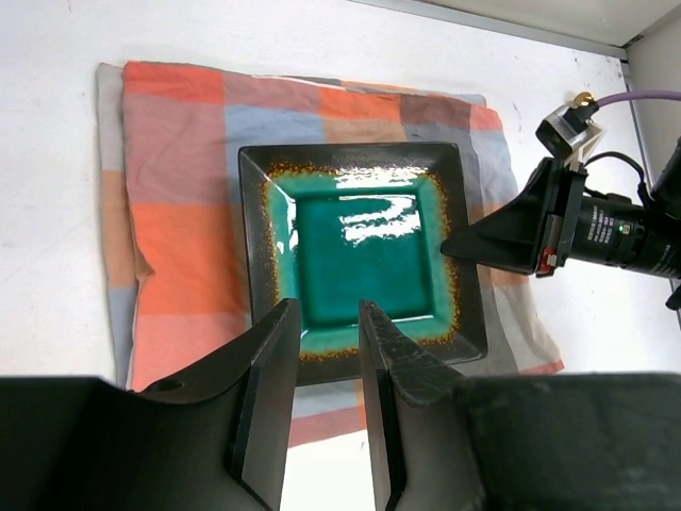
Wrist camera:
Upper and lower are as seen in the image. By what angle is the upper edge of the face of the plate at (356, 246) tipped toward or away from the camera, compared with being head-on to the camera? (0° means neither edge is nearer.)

Away from the camera by 8 degrees.

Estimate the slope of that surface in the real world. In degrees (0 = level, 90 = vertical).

12 degrees.

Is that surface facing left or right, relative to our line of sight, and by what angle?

Right by 13 degrees.

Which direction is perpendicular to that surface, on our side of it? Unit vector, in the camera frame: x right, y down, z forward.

x=0.18, y=-0.11, z=-0.98

